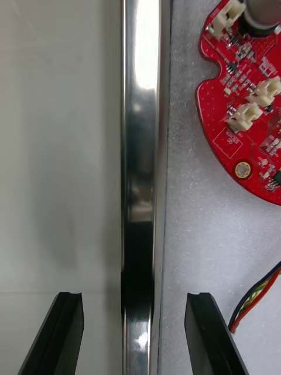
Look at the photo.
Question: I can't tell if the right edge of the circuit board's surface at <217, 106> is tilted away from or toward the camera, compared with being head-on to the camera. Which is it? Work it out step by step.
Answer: Normal (right, down, forward): [0.13, 0.14, -0.98]
Result: away from the camera

